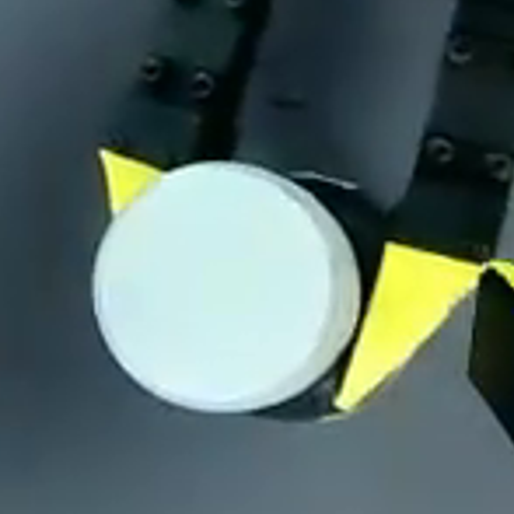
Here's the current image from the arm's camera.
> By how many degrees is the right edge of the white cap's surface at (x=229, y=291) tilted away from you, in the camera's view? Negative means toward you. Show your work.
Normal (right, down, forward): [-0.14, -0.12, -0.98]
Result: -10
